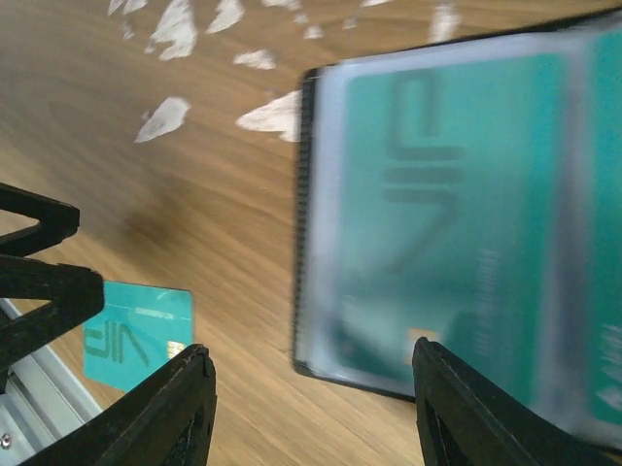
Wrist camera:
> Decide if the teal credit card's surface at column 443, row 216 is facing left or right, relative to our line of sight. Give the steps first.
Normal (right, down, forward): x=-0.53, y=0.01, z=-0.85
Result: Left.
